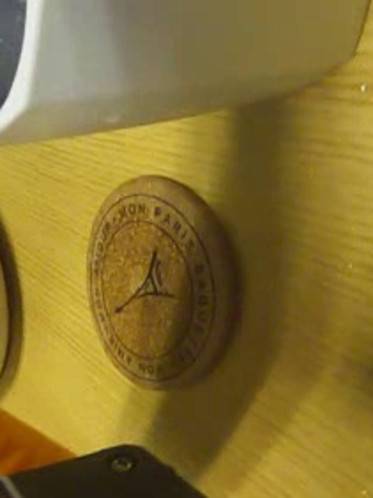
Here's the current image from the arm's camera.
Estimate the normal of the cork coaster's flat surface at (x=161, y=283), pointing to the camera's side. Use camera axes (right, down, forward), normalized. [-0.72, 0.20, -0.66]
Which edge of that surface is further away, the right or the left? The left edge.
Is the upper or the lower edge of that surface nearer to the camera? The upper edge.
